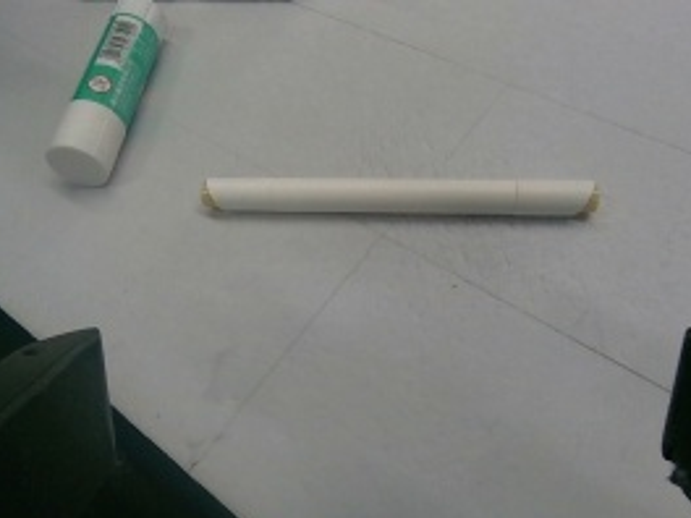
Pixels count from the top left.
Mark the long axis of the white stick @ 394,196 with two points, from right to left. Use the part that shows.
598,202 and 202,191

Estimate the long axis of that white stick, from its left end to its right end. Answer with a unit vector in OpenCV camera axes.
x=0.99, y=0.05, z=-0.16

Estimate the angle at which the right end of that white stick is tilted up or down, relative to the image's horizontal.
down by 2°

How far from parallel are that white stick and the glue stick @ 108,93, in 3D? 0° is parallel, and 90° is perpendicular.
89°

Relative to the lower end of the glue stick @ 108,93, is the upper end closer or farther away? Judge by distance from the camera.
farther away

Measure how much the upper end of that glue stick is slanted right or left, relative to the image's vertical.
right by 24°

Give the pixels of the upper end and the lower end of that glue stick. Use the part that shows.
149,0 and 70,182

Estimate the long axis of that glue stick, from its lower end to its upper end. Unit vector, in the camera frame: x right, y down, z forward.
x=0.14, y=-0.85, z=0.51

